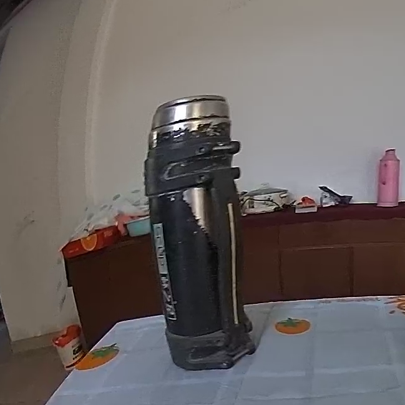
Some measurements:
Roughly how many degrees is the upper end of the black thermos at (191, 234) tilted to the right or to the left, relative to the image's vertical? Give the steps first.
Ends: upper (192, 96); lower (212, 372)
Result: Left by 4°.
